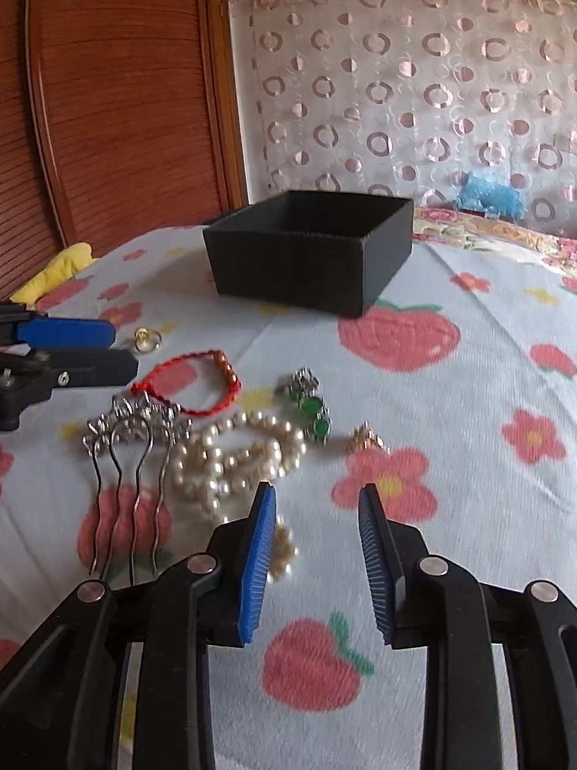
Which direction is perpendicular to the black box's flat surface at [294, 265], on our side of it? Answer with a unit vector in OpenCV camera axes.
x=-0.49, y=0.62, z=-0.61

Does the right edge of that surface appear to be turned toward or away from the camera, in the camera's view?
Toward the camera

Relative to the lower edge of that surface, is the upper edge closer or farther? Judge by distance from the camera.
Closer

